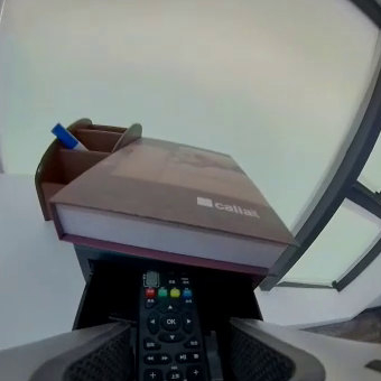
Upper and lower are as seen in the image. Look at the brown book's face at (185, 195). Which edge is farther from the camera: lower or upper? the upper edge
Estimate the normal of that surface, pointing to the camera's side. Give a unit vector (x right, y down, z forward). (0.23, -0.89, -0.41)
